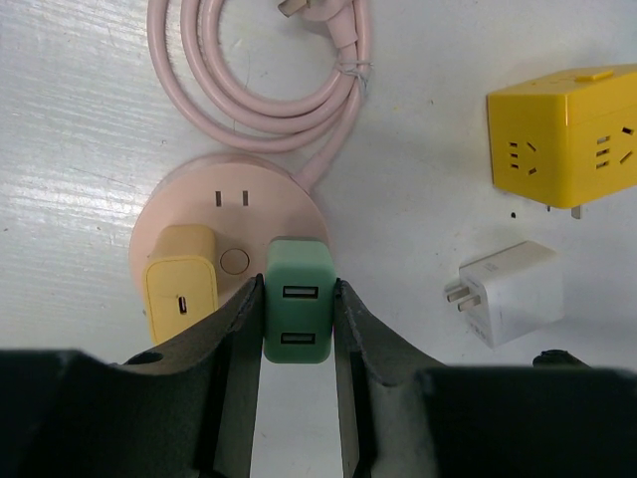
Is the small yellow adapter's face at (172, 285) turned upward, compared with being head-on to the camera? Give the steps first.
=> Normal (right, down, forward): x=0.23, y=0.33, z=-0.92
Result: no
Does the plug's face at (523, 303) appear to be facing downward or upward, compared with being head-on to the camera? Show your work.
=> Normal (right, down, forward): x=0.24, y=0.31, z=-0.92
Result: down
